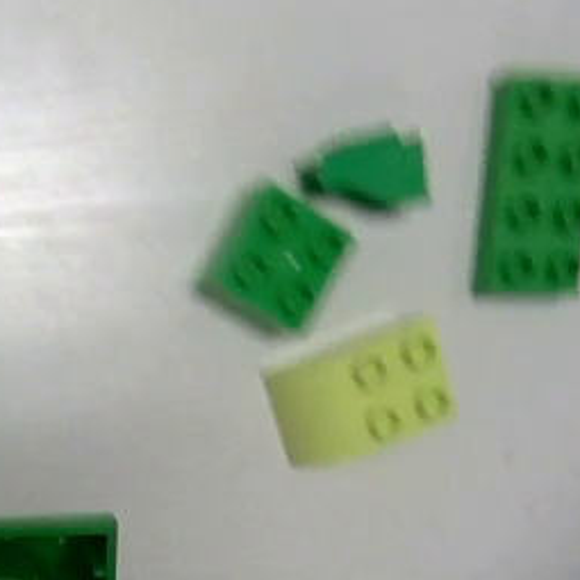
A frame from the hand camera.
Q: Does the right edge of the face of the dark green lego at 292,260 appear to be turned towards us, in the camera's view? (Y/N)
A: N
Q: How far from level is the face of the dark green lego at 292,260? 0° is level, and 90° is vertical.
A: 1 degree
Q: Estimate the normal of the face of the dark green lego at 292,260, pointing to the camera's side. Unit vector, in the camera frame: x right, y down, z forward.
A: x=0.39, y=-0.04, z=-0.92
